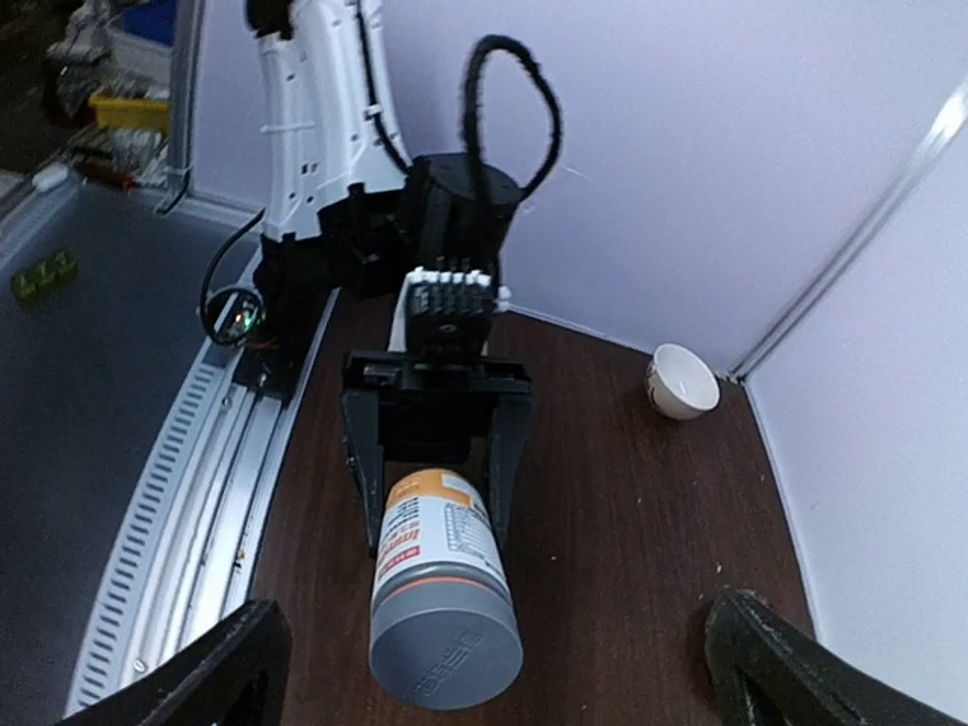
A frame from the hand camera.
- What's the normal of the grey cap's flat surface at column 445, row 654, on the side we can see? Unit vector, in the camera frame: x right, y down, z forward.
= (0.14, 0.17, -0.98)
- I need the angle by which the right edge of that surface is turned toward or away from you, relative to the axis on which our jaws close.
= Away by 9°.
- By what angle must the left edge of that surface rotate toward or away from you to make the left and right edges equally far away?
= Turn it away from me by 5°.
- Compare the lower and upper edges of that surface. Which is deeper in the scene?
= Lower.
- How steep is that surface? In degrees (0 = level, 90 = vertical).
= 52°.
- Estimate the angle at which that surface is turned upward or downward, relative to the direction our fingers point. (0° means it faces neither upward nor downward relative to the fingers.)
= Up by 14°.
